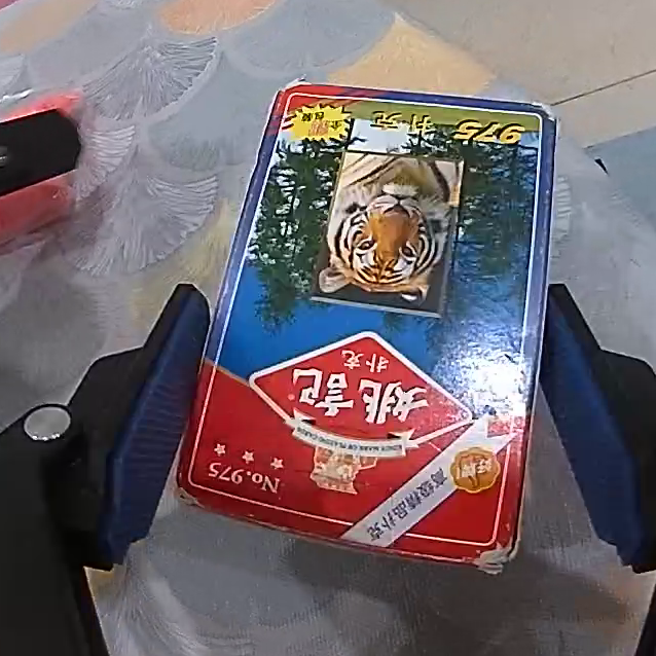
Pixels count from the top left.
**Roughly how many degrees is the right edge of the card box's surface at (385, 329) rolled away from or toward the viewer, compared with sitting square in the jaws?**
8° toward

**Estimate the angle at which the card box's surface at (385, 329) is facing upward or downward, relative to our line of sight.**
14° up

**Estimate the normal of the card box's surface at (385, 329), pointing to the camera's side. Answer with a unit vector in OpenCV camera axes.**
x=-0.21, y=-0.24, z=-0.95

